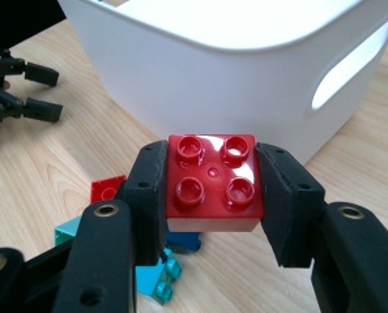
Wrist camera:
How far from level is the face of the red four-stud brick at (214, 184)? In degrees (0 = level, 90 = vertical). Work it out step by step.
Normal (right, down, forward): x=0.01, y=-0.48, z=-0.88
Up: x=-0.15, y=-0.61, z=-0.78
Result: 13°
